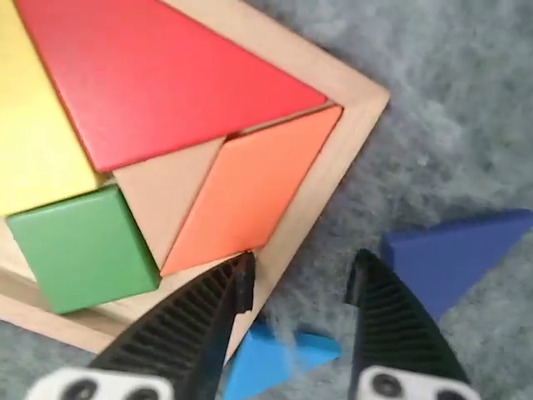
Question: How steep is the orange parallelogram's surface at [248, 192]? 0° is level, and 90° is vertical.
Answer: 2°

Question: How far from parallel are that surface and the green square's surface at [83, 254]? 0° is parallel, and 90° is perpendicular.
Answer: 2°

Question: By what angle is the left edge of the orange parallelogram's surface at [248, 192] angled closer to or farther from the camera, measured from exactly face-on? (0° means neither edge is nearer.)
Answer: Farther from the camera by 3°

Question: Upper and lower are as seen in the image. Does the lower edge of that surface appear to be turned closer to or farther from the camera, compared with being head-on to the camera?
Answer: Farther from the camera

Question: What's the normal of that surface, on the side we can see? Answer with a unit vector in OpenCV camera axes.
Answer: x=-0.01, y=0.38, z=-0.93

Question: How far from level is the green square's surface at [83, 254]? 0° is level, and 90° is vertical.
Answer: 0°

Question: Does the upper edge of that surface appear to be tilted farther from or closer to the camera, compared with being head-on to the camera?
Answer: Closer to the camera

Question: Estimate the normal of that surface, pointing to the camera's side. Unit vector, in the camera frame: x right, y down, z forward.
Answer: x=0.01, y=0.35, z=-0.94

